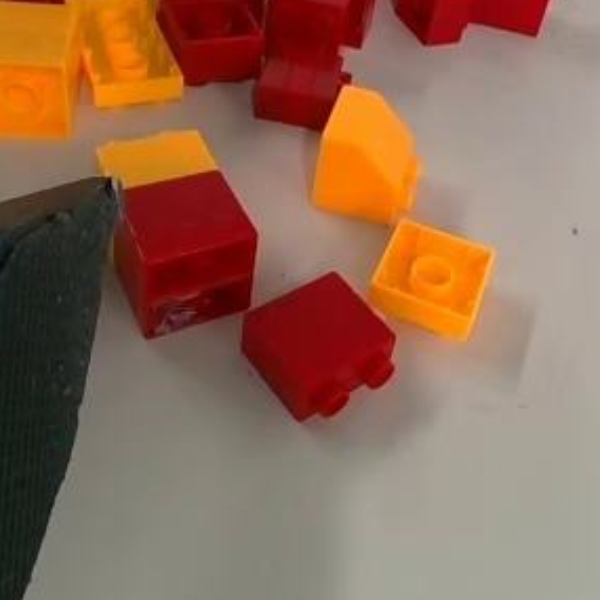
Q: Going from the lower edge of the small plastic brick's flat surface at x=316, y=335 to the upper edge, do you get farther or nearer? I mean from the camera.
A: Farther
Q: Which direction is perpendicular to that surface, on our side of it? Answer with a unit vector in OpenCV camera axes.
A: (0.08, -0.64, -0.77)
